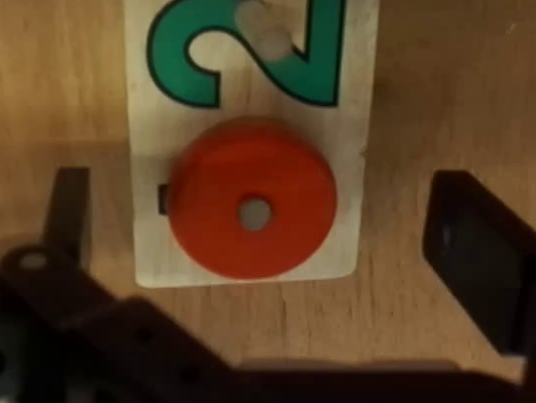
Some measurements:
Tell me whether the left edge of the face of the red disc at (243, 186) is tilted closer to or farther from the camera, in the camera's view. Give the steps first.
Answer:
Normal (right, down, forward): (0.16, 0.42, -0.89)
Result: closer
